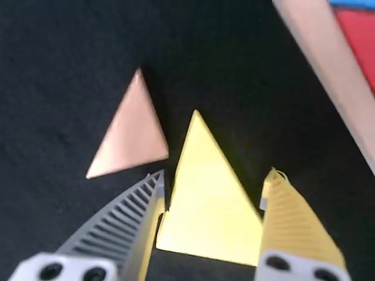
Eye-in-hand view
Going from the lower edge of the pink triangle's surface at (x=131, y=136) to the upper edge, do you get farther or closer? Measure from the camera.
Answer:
Closer.
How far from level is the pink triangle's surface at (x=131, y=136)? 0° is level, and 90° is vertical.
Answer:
4°.
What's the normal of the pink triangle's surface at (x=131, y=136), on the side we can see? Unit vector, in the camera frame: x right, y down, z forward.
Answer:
[-0.01, 0.43, -0.90]
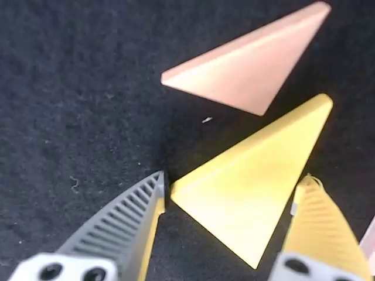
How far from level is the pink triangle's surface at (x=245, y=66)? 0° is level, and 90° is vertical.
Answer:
3°.
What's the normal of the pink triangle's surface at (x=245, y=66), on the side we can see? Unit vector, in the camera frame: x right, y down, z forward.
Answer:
[0.05, 0.61, -0.79]
